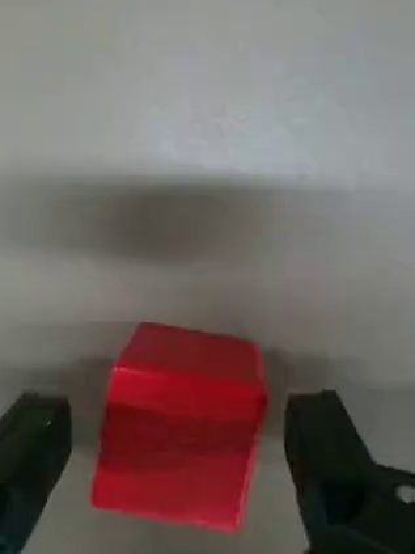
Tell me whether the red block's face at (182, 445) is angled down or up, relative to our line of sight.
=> down
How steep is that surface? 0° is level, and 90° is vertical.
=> 2 degrees
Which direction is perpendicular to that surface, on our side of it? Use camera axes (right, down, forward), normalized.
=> [-0.04, 0.18, -0.98]
